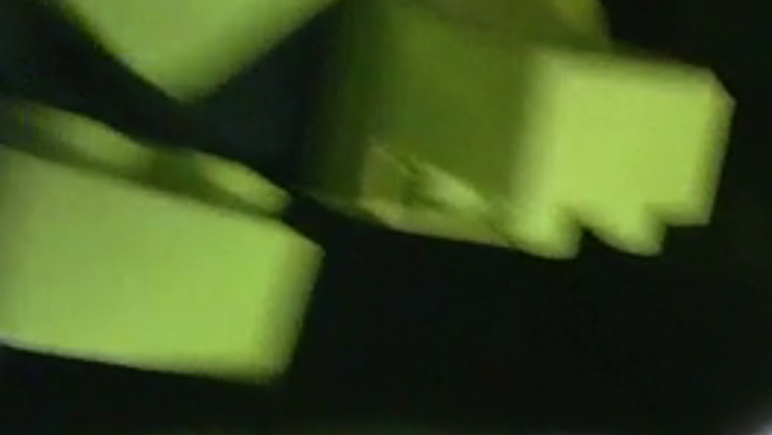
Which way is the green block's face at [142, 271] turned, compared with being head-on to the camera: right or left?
right
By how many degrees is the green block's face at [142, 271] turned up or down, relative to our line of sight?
down by 7 deg
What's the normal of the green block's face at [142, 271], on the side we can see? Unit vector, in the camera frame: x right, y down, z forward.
x=0.52, y=0.08, z=-0.85
